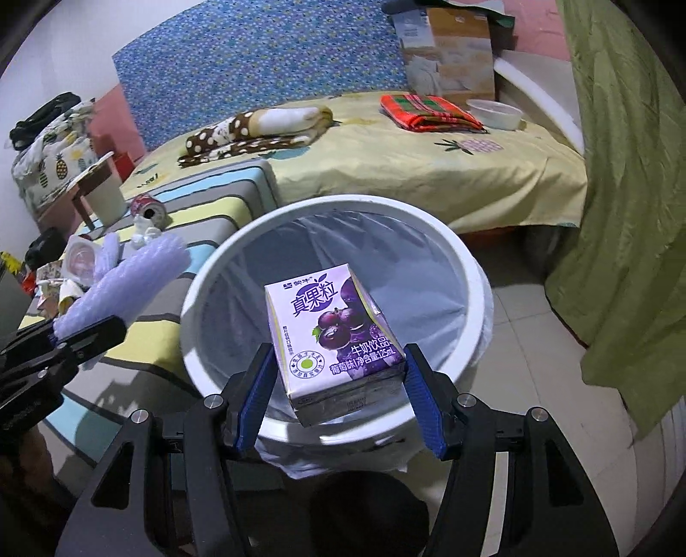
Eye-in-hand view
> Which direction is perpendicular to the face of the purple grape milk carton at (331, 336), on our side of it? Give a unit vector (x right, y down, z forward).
x=-0.07, y=-0.76, z=-0.64
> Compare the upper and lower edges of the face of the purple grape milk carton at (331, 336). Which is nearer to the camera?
the lower edge
